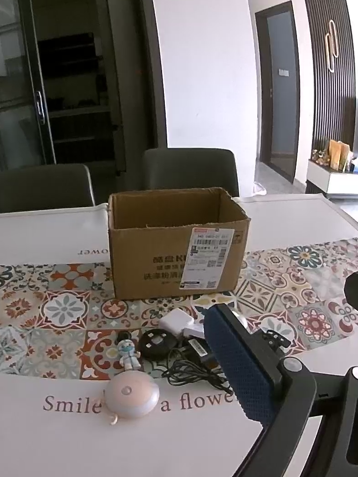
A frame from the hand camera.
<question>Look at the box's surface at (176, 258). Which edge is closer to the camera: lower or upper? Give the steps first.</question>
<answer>Normal (right, down, forward): [0.17, 0.53, -0.83]
Result: upper</answer>
